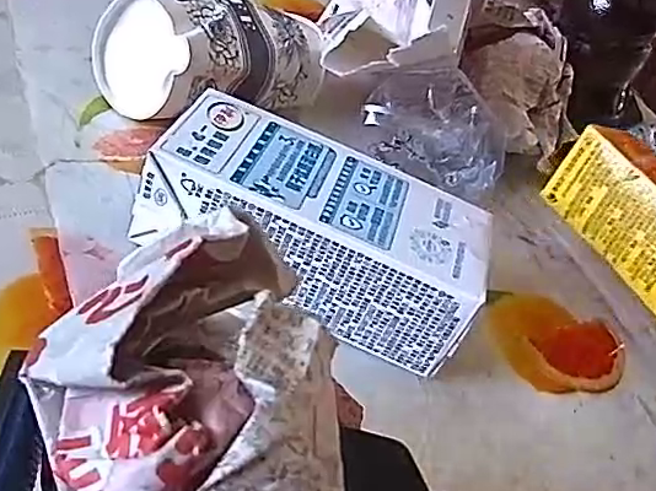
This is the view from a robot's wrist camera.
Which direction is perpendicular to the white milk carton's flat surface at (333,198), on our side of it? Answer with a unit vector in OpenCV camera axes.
[0.33, -0.73, -0.60]
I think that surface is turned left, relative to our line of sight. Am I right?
No.
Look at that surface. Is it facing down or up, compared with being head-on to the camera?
Up.
